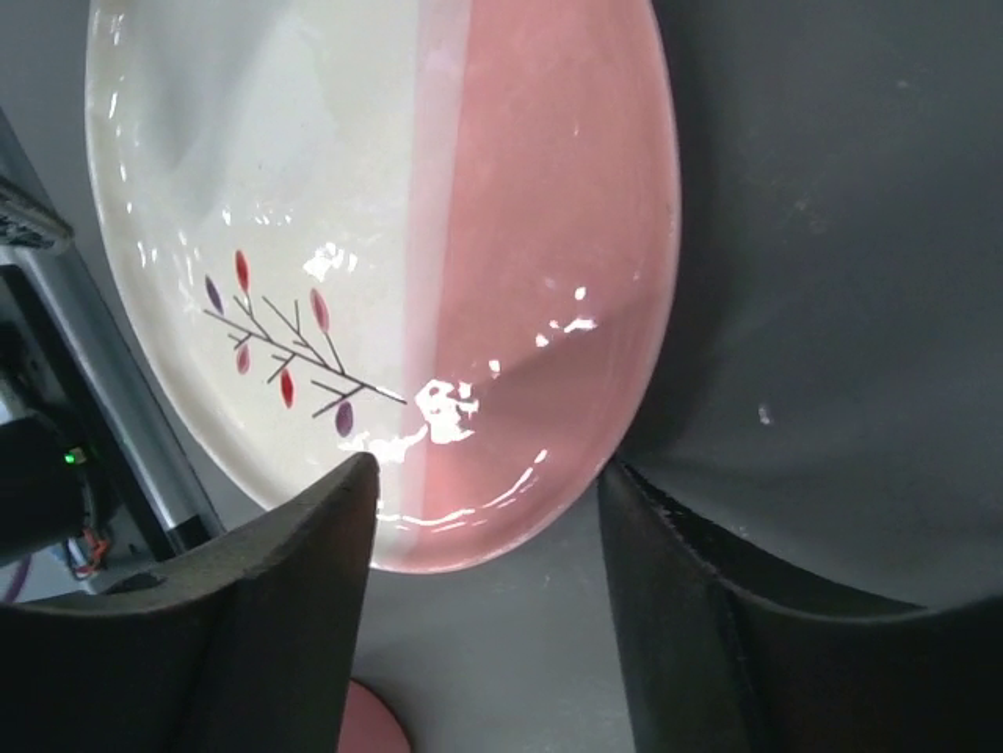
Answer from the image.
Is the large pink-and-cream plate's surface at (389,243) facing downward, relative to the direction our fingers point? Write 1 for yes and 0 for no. 0
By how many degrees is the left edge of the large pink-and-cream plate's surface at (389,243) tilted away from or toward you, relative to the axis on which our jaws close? away by 31 degrees
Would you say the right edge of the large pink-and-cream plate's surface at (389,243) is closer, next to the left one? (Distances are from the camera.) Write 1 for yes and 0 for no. 1
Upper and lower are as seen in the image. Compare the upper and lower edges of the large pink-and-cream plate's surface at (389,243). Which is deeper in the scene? lower
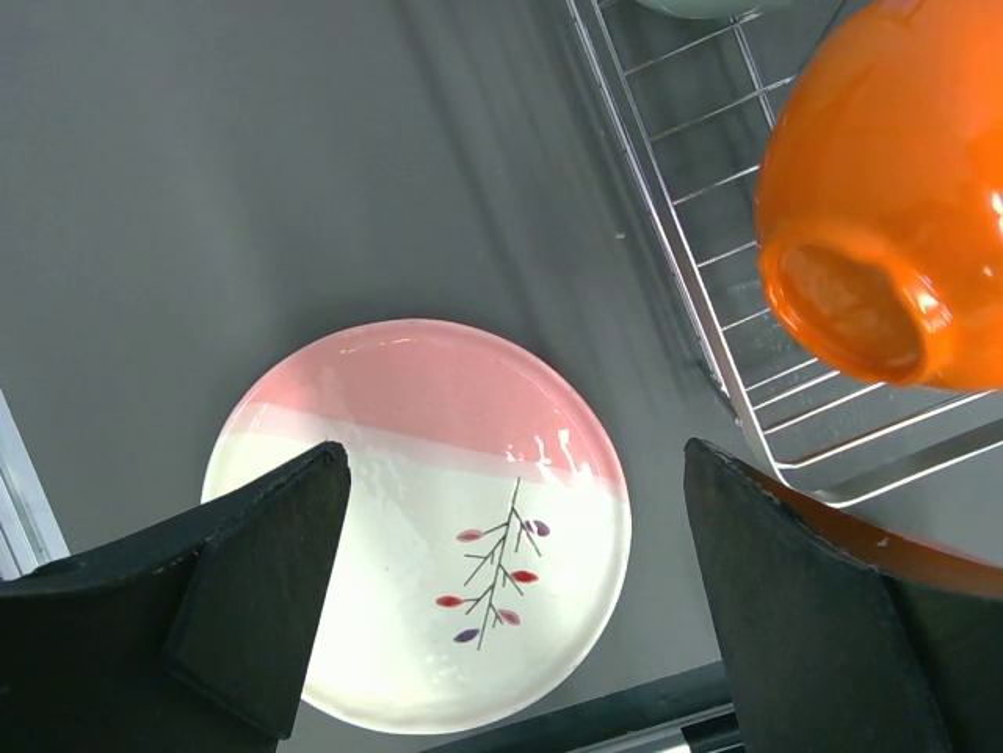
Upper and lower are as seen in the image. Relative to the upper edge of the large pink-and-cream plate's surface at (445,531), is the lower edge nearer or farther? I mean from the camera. farther
